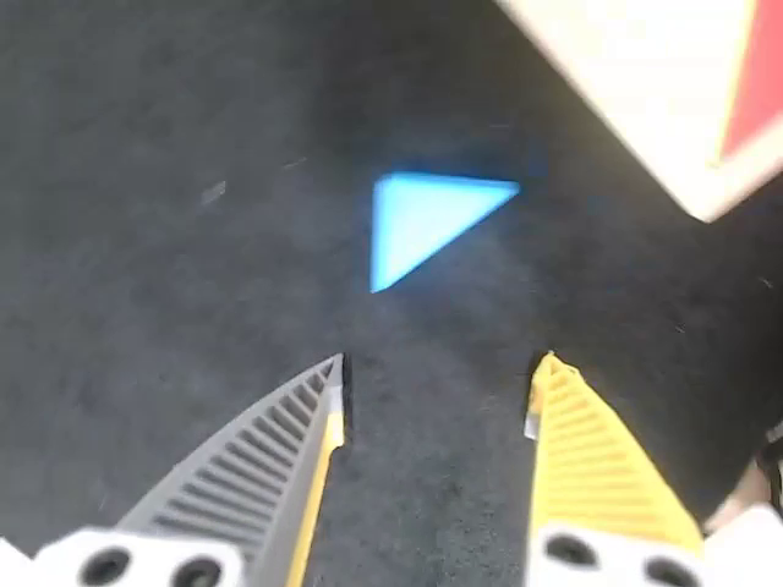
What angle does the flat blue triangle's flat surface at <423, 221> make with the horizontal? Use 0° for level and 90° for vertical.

3 deg

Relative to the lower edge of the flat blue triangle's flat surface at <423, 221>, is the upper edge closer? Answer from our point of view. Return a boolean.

true

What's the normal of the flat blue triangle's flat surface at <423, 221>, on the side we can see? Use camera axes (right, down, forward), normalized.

[-0.03, 0.44, -0.90]

